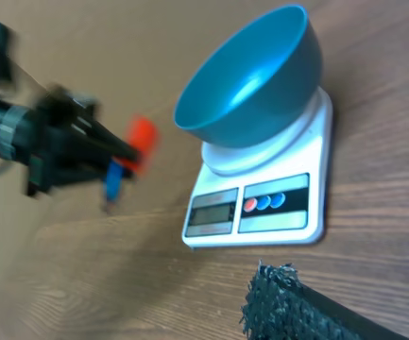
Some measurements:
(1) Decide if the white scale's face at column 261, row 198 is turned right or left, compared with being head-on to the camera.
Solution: Left
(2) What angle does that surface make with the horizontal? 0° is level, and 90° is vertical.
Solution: 6°
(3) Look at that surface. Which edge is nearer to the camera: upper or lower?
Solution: The lower edge
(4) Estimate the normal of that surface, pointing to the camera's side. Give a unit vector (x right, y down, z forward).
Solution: [-0.64, -0.51, -0.57]
